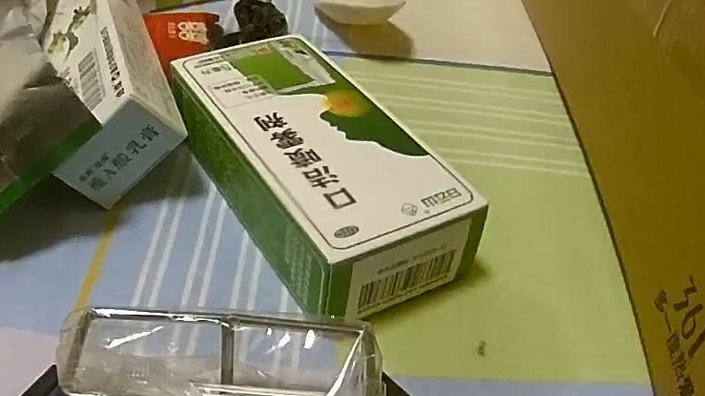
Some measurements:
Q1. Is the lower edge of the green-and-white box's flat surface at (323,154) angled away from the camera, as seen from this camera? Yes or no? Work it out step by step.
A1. Normal (right, down, forward): x=0.11, y=-0.75, z=-0.65
Result: no

